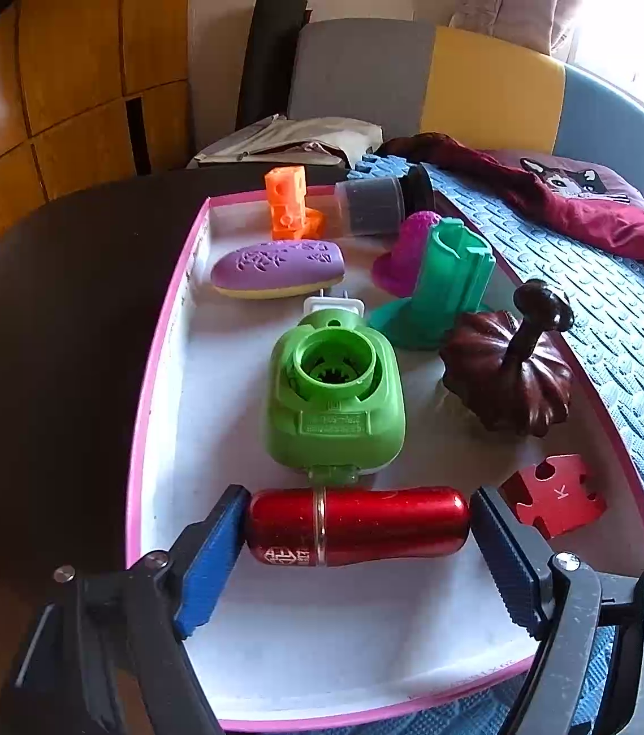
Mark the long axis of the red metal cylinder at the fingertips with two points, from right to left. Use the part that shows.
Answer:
(469,520) and (245,526)
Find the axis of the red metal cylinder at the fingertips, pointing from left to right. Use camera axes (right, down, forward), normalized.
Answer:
(1.00, 0.02, 0.00)
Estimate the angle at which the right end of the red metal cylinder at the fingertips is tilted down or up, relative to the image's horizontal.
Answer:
up by 1 deg
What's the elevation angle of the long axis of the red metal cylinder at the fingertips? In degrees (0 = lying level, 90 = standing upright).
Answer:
0 deg
